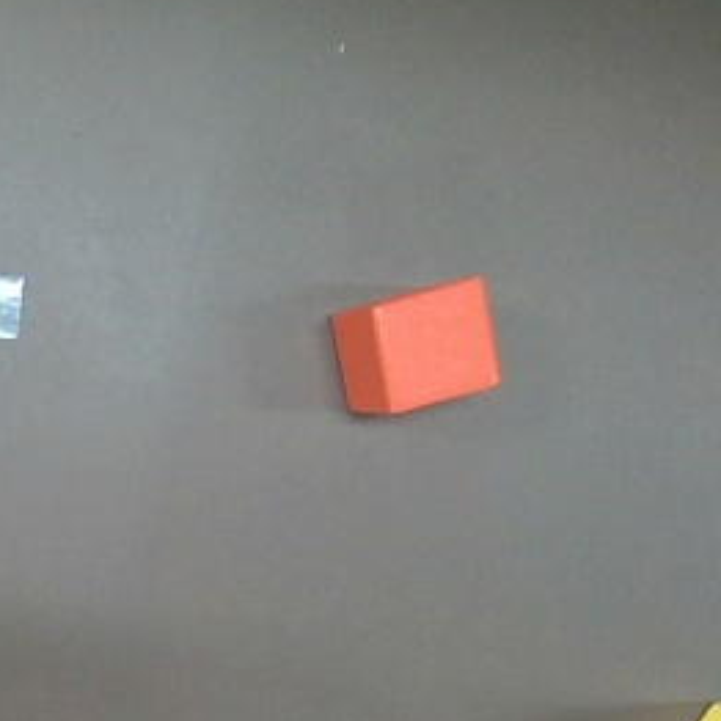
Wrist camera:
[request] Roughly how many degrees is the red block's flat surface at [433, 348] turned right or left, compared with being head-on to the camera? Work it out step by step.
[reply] Normal (right, down, forward): [0.40, 0.03, -0.92]
Result: right by 27°
